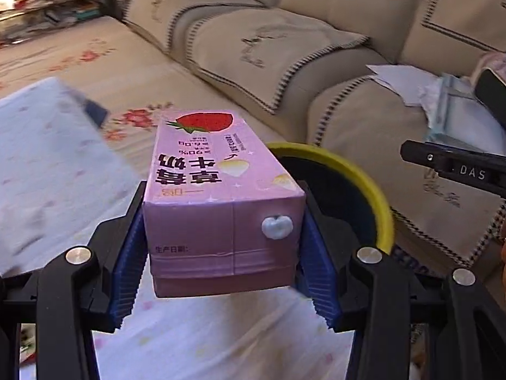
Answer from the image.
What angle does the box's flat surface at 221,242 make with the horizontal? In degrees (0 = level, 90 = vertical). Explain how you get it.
Normal (right, down, forward): x=0.15, y=0.37, z=-0.92
Up: x=0.11, y=-0.63, z=-0.77
Result: 61°
